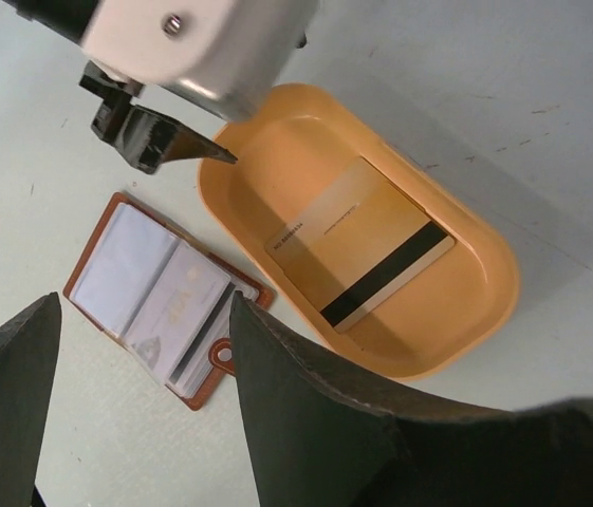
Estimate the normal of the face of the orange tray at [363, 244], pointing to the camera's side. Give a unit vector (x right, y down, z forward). (-0.19, -0.13, -0.97)
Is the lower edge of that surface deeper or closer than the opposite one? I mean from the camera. closer
